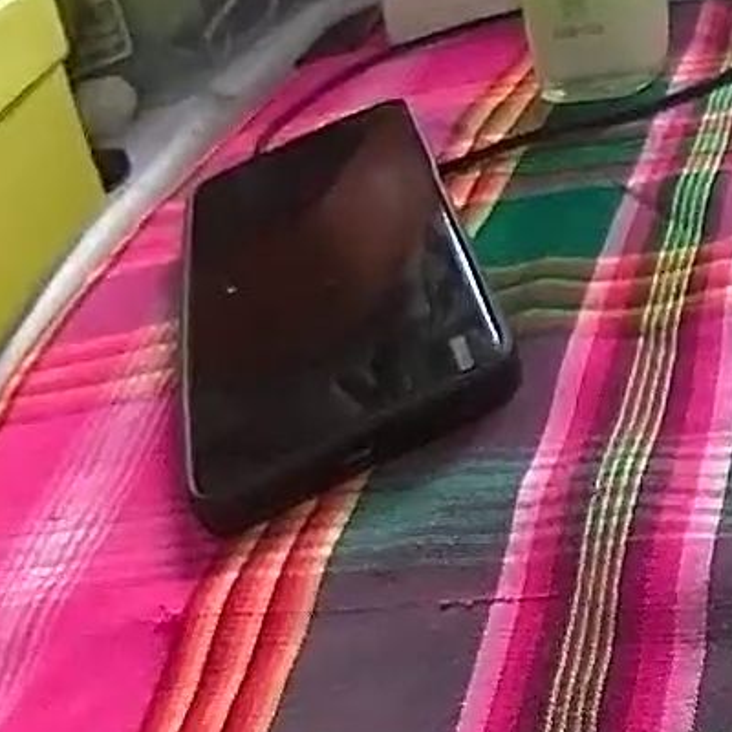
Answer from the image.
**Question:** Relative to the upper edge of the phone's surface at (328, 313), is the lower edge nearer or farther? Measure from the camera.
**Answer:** nearer

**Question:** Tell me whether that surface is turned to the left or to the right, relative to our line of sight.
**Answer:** left

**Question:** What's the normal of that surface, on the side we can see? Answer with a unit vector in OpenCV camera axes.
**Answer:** [-0.34, -0.77, -0.54]

